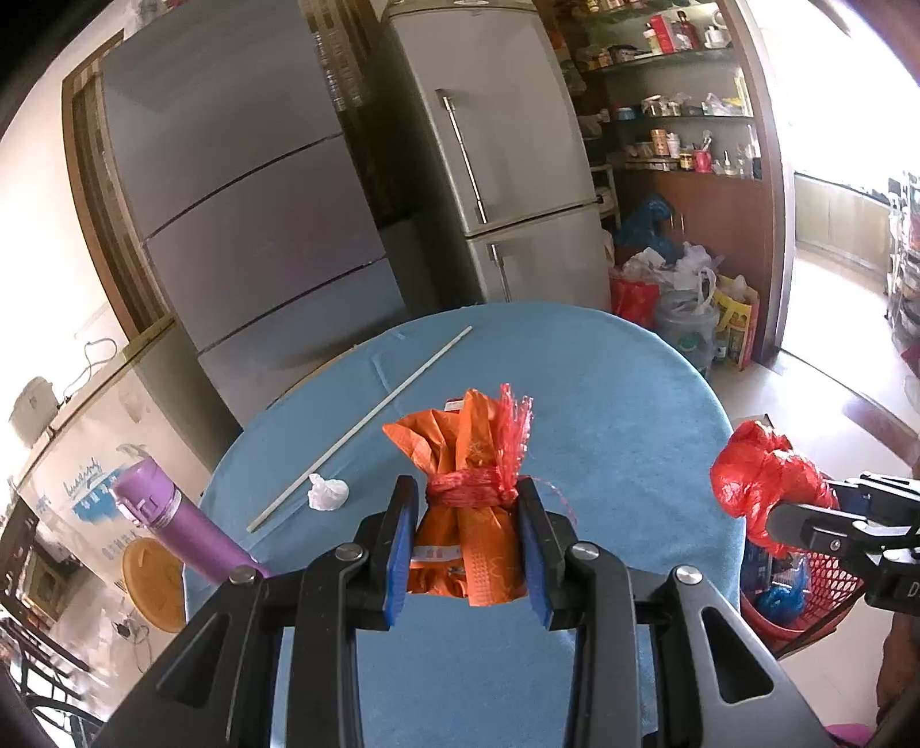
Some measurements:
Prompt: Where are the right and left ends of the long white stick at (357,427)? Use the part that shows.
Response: (471,326) and (248,531)

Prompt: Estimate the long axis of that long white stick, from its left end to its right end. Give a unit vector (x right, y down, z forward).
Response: [0.59, -0.57, 0.58]

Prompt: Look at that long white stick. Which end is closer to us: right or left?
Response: The left end

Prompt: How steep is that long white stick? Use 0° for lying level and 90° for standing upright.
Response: 0°

